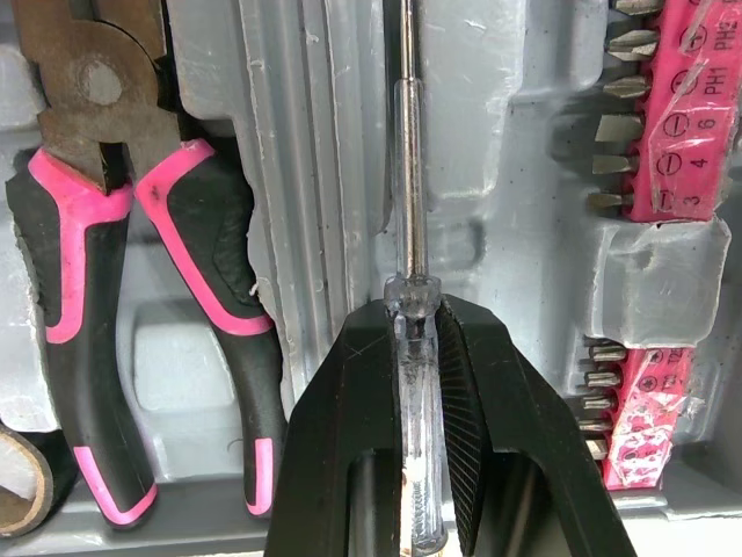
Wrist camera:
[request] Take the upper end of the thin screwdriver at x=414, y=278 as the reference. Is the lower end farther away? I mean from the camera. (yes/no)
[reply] Yes.
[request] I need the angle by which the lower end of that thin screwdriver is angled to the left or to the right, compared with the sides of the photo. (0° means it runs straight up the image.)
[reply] Right by 3 deg.
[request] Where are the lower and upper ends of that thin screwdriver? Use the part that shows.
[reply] x=426, y=556 and x=401, y=0
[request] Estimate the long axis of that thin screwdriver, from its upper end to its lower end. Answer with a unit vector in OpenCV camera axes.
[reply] x=0.06, y=0.98, z=0.18
